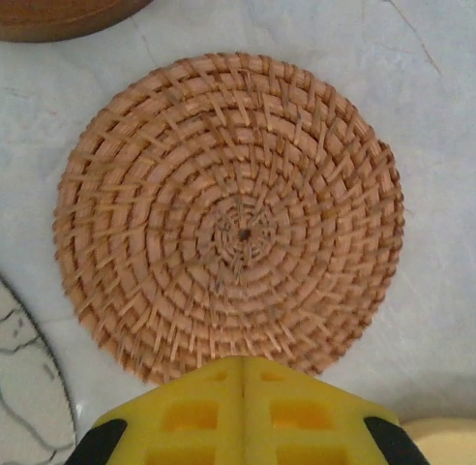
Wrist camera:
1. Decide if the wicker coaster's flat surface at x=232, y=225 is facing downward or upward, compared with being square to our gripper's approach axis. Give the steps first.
Normal (right, down, forward): [0.15, 0.15, -0.98]
Fingers: [0.00, -0.44, 0.90]
Result: up
